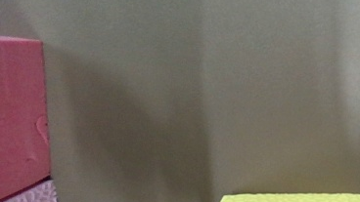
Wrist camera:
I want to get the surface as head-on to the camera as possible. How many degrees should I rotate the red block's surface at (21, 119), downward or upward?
Turn it up by 8°.
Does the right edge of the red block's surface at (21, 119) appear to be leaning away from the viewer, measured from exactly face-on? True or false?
True.
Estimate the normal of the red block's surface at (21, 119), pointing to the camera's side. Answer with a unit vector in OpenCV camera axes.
[0.93, 0.09, -0.36]
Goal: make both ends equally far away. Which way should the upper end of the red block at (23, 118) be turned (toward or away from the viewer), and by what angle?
Turn it away from the viewer by 8°.
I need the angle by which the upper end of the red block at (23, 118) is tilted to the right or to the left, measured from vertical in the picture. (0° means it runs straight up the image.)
Left by 1°.
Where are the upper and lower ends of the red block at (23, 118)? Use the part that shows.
(22, 38) and (24, 196)
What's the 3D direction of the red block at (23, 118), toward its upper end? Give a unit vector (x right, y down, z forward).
[0.06, -0.99, -0.09]
